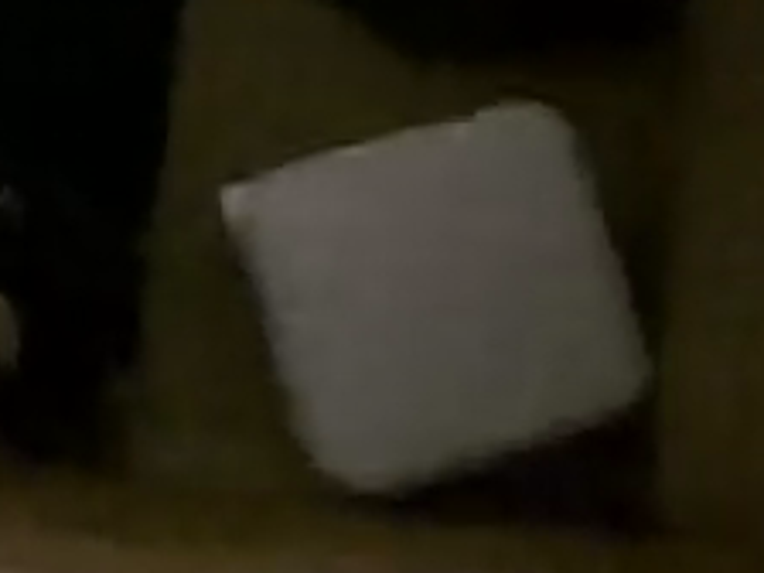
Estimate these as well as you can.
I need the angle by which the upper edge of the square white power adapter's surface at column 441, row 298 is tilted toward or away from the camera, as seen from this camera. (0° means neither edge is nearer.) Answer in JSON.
{"direction": "none", "degrees": 0}
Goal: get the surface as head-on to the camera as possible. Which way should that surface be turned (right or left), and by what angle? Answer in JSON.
{"turn": "left", "degrees": 5}
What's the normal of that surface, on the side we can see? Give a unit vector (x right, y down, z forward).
(0.06, -0.01, -1.00)
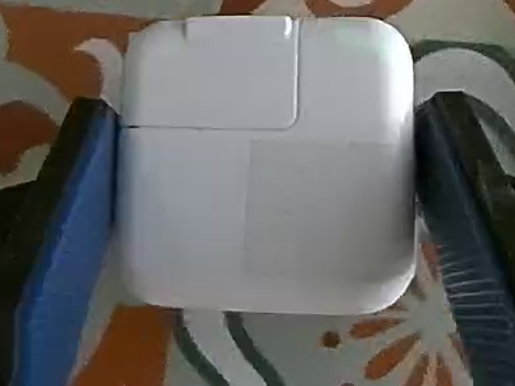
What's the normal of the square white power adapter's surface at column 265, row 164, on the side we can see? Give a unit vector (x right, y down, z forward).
(-0.09, 0.01, -1.00)
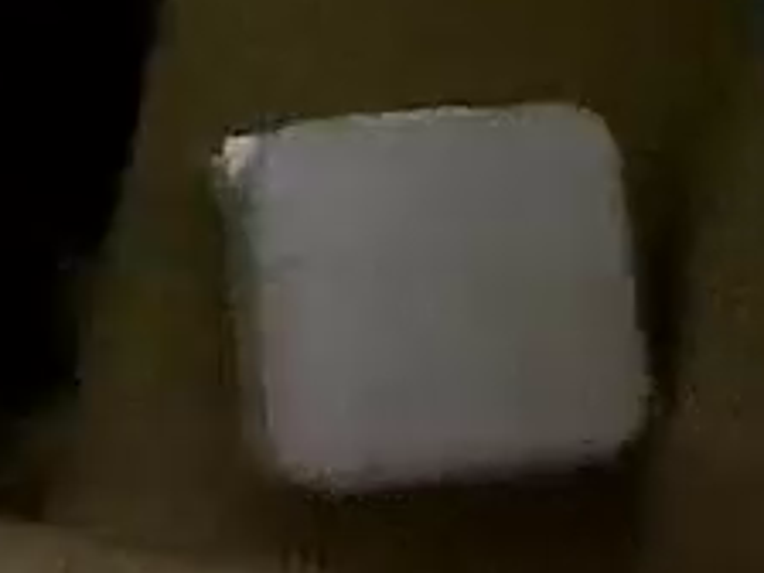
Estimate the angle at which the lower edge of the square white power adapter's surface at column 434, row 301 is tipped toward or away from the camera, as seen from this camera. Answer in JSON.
{"direction": "toward", "degrees": 6}
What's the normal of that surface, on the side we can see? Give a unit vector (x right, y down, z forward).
(0.13, -0.11, -0.99)
